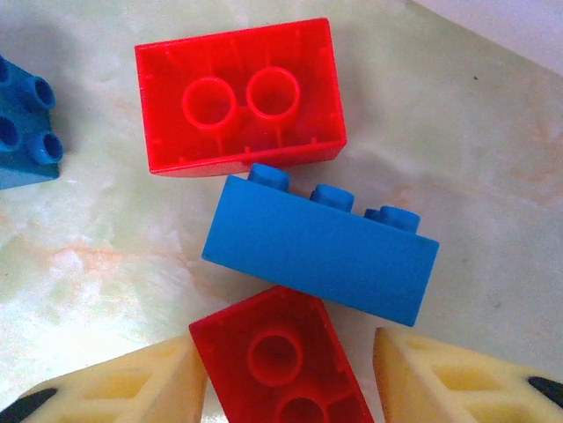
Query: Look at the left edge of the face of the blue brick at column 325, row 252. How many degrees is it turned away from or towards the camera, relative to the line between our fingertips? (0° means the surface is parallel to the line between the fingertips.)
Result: 1 degree away from the camera
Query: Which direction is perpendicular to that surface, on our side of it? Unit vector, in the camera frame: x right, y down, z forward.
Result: x=-0.03, y=-0.01, z=-1.00
